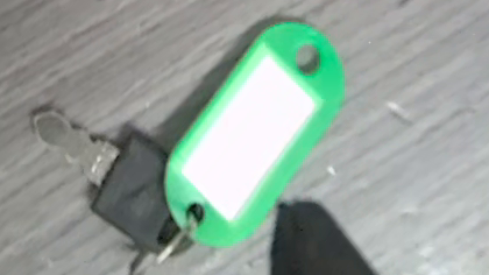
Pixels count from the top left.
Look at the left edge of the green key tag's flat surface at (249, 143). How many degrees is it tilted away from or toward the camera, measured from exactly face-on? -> 16 degrees toward
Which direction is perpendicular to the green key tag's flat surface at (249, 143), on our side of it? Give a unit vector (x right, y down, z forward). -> (0.27, 0.16, -0.95)
